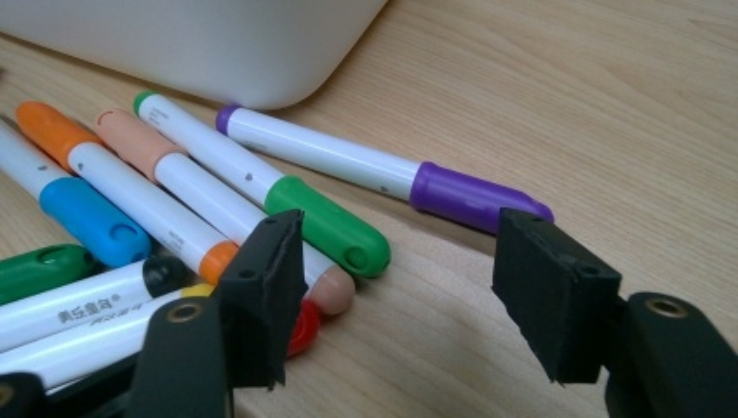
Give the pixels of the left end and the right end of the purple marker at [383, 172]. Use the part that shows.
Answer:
[217, 119] and [550, 225]
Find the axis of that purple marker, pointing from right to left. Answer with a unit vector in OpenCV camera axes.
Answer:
(-0.91, -0.32, 0.28)
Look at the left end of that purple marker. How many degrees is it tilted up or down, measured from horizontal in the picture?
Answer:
Up by 18°
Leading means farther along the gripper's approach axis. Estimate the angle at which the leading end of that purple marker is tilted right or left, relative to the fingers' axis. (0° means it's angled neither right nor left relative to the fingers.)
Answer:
Left by 68°
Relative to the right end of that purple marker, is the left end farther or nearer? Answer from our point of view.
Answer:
Farther
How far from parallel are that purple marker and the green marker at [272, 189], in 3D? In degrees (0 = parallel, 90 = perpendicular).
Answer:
12°
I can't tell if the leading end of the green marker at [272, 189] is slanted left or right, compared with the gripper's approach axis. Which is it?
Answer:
Left
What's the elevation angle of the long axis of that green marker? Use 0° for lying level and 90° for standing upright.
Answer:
0°
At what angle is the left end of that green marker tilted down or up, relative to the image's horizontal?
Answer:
Up by 33°
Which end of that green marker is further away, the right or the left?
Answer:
Left
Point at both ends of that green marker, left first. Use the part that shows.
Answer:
[136, 99] and [387, 265]
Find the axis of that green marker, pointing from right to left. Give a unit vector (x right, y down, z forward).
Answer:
(-0.80, -0.49, 0.35)
